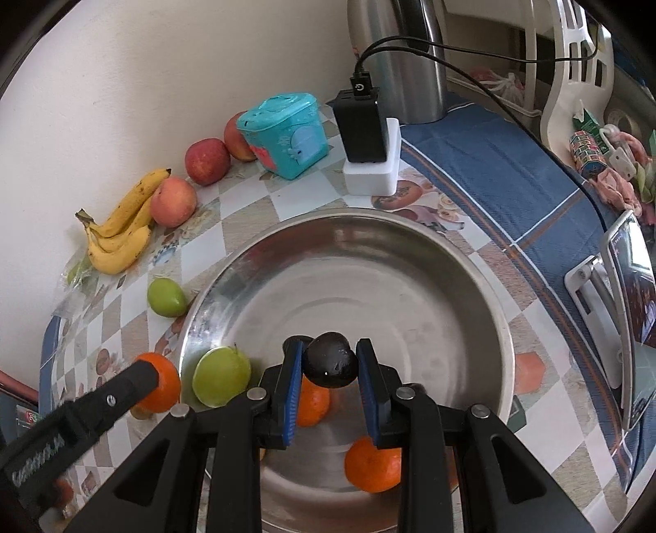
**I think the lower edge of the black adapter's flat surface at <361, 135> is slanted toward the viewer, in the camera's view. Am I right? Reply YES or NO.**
NO

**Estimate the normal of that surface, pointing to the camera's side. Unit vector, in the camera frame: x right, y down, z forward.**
x=-0.20, y=0.88, z=-0.43

